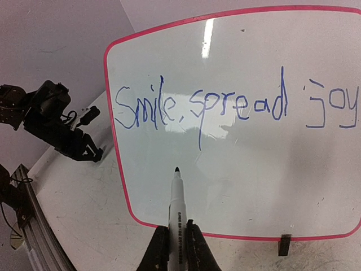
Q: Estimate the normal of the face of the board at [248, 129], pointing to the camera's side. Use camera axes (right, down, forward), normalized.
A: x=-0.36, y=0.32, z=-0.88
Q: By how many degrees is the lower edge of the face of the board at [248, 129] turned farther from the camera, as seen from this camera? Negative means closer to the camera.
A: 17
